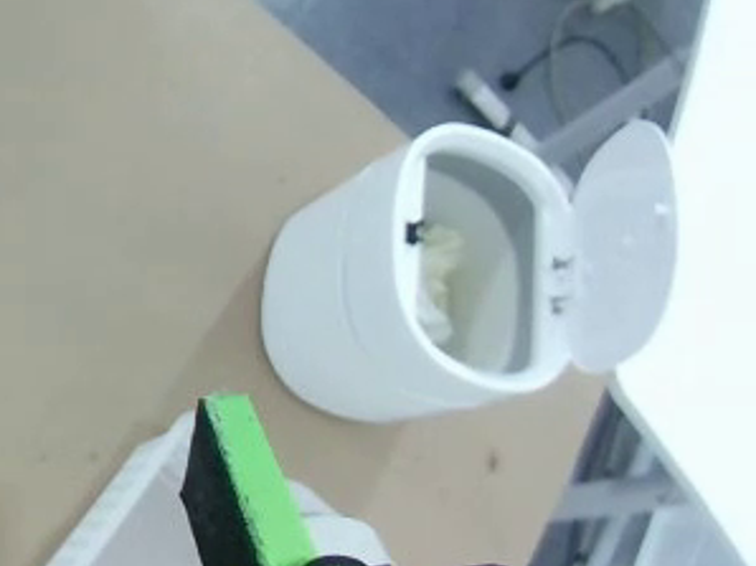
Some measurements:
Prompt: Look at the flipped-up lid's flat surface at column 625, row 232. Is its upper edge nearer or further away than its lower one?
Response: Further away.

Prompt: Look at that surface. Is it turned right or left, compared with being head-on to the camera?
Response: Left.

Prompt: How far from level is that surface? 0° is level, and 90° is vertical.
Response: 72°.

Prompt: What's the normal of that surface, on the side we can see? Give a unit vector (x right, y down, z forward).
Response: x=-0.96, y=-0.10, z=-0.26

